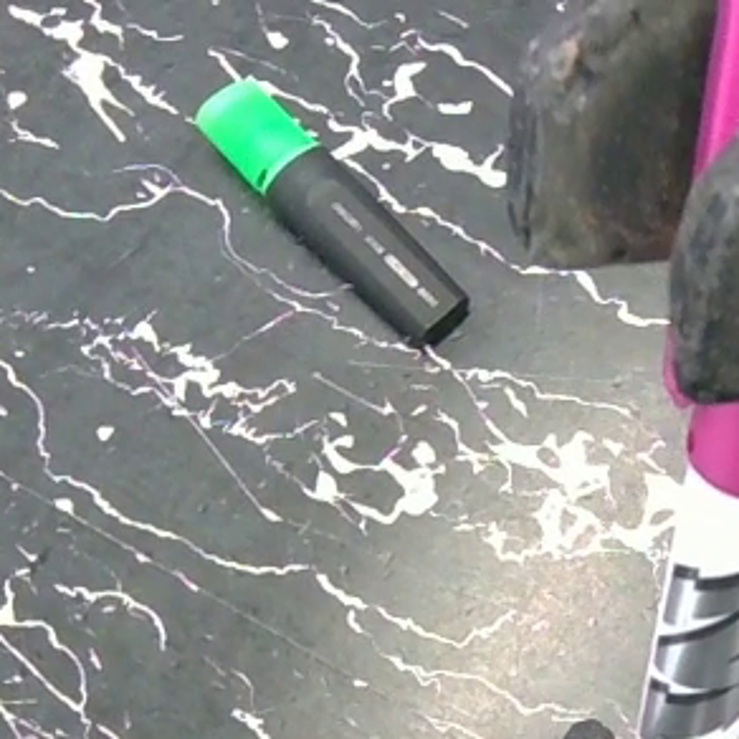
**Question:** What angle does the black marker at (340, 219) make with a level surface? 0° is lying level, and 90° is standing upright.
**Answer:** 3°

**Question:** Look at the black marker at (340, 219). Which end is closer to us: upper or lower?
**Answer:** lower

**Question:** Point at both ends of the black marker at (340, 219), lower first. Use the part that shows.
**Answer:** (452, 332) and (215, 93)

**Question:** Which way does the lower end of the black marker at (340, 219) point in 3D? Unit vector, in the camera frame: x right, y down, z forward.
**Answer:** x=0.66, y=0.67, z=-0.34

